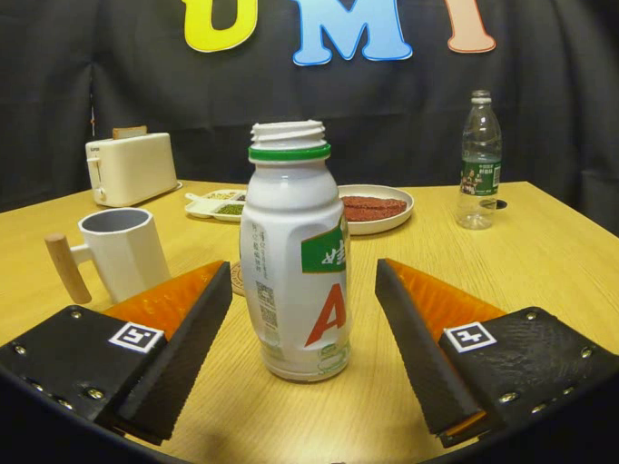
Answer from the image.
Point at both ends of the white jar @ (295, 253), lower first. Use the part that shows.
(307, 381) and (286, 121)
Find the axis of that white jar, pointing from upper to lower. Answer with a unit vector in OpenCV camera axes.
x=0.05, y=0.94, z=0.32
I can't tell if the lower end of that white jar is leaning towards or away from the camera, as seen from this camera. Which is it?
Away
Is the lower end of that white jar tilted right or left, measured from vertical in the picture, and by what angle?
Right by 5 deg
